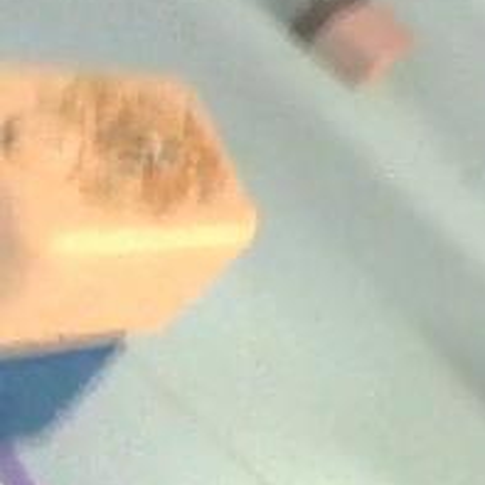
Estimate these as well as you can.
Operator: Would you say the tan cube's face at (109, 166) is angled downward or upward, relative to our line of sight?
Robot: Upward
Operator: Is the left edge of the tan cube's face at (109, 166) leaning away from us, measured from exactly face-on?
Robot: No
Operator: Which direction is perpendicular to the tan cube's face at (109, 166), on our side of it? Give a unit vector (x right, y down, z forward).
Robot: [0.44, -0.51, -0.74]
